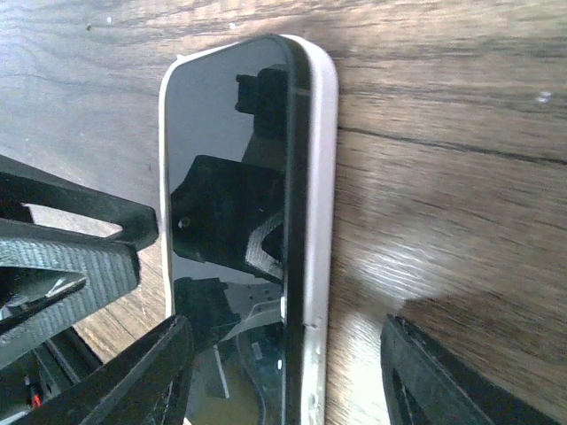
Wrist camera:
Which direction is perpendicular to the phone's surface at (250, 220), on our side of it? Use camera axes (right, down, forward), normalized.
[-0.68, 0.12, -0.72]
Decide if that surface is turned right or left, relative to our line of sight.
left
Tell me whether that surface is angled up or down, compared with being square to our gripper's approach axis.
up
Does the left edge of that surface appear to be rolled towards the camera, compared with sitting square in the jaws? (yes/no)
no
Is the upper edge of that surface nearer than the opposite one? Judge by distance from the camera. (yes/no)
yes
